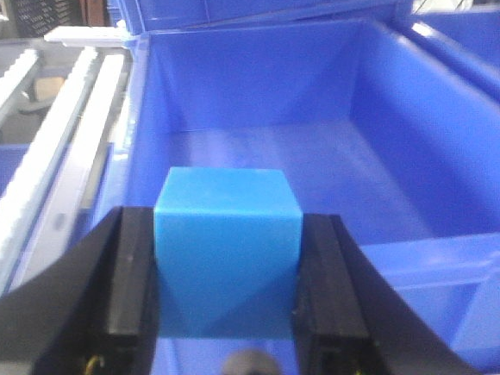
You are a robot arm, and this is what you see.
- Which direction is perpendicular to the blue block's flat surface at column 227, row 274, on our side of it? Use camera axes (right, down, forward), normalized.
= x=0.08, y=0.44, z=-0.89
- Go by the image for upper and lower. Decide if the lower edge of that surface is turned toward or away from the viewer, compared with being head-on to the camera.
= Away
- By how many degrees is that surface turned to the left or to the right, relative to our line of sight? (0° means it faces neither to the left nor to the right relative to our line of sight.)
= Right by 2°
